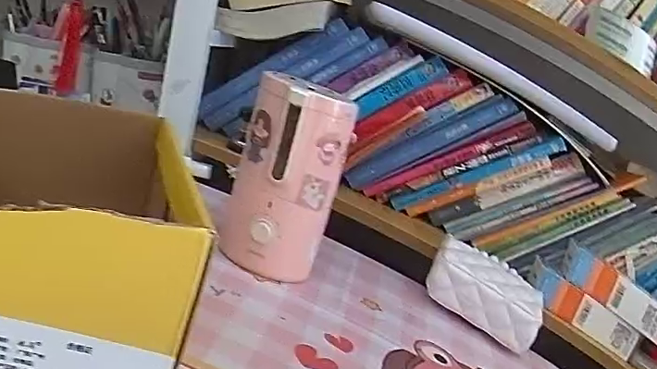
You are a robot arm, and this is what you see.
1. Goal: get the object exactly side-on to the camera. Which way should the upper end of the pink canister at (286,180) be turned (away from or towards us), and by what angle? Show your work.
Ends: upper (311,84); lower (257,276)
Axis, lower to upper (right, down, forward): x=0.33, y=-0.92, z=-0.21
Result: turn it away from us by 14°
